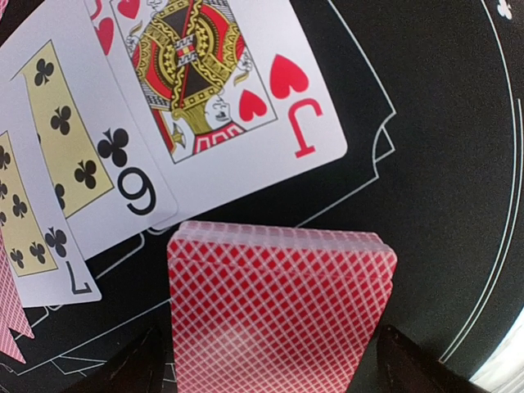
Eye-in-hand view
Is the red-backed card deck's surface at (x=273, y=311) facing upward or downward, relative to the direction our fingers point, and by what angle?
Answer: up by 8 degrees
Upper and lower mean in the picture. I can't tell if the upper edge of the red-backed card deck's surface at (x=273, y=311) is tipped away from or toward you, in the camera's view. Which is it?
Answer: toward
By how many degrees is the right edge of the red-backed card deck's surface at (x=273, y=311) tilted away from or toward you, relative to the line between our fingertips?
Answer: away by 2 degrees
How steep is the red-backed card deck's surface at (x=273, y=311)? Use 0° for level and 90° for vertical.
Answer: 1 degree
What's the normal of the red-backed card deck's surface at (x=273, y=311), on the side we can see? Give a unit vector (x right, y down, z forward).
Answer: x=0.00, y=0.26, z=-0.97
